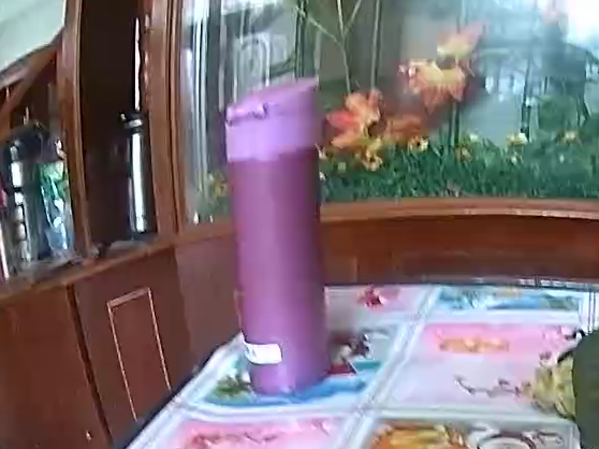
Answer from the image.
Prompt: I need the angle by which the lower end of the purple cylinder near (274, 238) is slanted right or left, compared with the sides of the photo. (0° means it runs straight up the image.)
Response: Right by 3°.

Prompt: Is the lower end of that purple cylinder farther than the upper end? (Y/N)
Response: Y

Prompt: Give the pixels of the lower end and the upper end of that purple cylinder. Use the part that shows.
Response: (290, 392) and (272, 85)

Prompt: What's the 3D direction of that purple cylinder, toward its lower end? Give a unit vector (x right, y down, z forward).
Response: (0.11, 0.98, 0.16)

